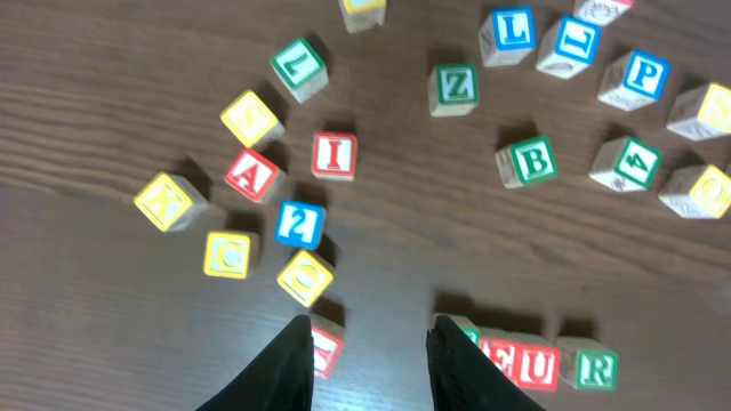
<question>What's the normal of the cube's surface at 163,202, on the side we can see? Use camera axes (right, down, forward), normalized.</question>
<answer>x=0.03, y=-0.02, z=-1.00</answer>
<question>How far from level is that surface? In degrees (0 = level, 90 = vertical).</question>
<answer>0 degrees</answer>
